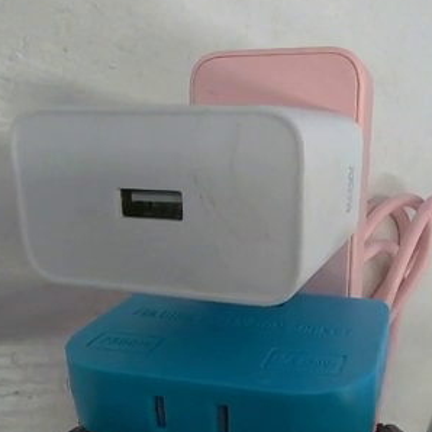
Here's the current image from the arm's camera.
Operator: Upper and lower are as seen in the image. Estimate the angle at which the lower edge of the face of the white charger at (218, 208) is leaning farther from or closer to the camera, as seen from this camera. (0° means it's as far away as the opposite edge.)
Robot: 10 degrees farther
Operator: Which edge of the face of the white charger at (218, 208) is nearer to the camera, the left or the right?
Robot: right
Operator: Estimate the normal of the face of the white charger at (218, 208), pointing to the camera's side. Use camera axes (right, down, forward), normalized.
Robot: (-0.27, 0.19, -0.94)
